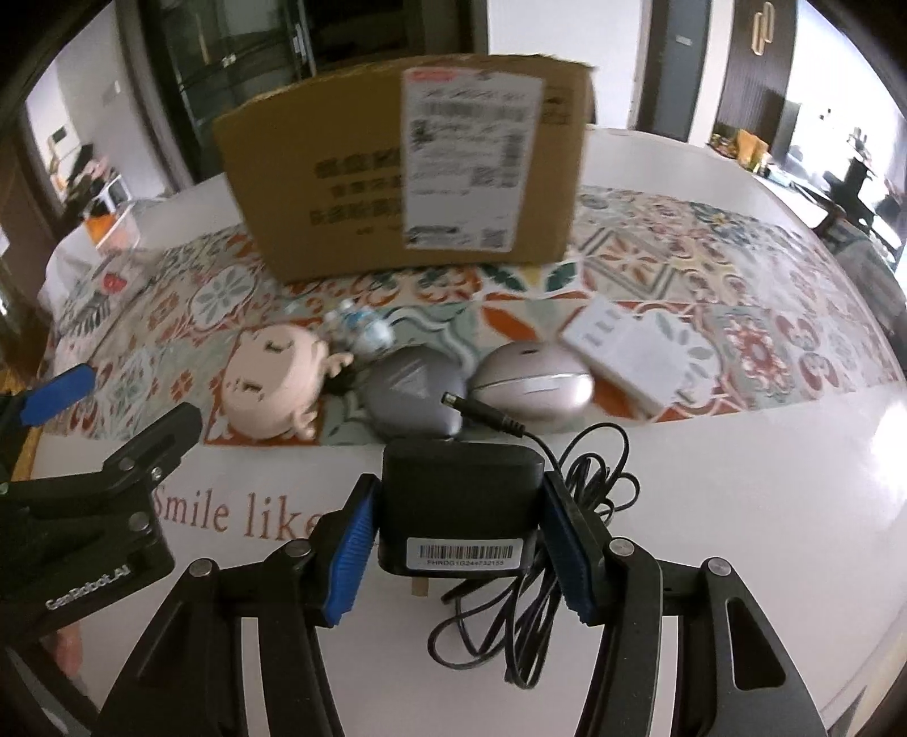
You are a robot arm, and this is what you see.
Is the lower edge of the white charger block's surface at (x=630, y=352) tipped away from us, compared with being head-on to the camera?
Nope

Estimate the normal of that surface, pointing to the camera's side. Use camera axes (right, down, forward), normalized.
(-0.07, -0.56, -0.83)

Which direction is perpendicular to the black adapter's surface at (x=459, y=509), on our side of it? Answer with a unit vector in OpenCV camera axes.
(0.04, -0.26, -0.96)

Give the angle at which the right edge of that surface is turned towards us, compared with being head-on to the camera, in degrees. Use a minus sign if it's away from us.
-3

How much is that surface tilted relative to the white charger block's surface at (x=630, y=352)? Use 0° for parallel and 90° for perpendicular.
20 deg

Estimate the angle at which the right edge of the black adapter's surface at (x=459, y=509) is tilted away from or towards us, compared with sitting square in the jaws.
Away by 3 deg

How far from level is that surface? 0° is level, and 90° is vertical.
20 deg

